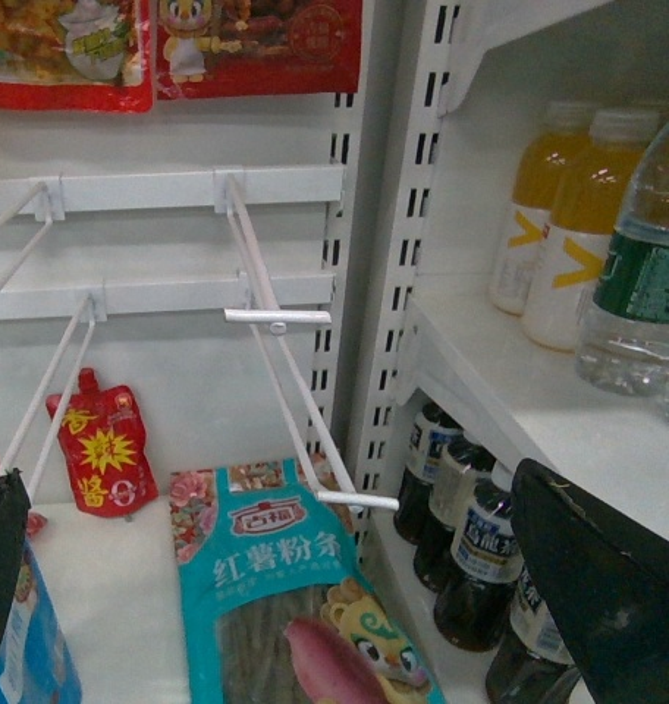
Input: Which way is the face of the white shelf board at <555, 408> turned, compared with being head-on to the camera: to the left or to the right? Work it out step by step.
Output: Normal (right, down, forward): [0.09, -0.88, -0.48]
Result: To the right
